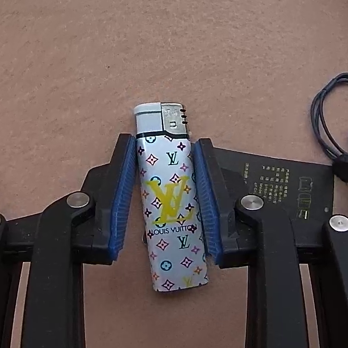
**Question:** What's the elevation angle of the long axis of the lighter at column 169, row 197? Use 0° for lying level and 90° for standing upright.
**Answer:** 1 deg

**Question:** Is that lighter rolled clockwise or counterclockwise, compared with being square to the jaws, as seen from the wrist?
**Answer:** CCW

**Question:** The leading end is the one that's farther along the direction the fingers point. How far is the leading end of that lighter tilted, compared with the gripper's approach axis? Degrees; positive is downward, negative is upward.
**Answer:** -53

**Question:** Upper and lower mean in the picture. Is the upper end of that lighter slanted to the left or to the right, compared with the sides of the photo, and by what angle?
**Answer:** left by 8 deg

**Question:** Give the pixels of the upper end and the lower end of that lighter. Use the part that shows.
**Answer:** column 156, row 102 and column 184, row 290

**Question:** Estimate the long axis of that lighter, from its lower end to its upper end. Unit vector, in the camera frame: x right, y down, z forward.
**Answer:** (-0.15, -0.99, 0.01)

